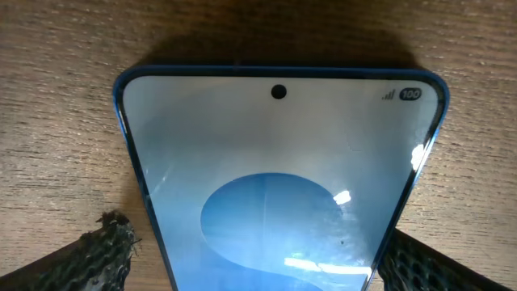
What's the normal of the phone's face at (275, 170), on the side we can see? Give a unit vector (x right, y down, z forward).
[-0.02, 0.51, -0.86]

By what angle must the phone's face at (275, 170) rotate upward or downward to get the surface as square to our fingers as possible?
turn it 5° up

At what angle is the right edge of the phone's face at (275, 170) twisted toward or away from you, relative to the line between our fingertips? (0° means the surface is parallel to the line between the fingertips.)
1° toward

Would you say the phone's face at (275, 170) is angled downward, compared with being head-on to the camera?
yes

